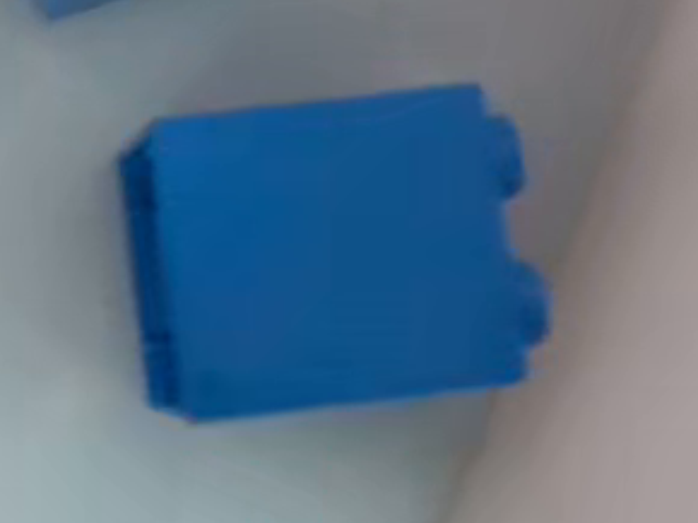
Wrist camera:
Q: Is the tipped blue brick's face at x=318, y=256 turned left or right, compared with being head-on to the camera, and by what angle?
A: Right by 14 degrees
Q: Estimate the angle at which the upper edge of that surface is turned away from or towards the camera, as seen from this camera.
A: Away from the camera by 2 degrees
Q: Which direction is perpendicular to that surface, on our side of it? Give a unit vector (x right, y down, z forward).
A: x=0.25, y=-0.04, z=-0.97
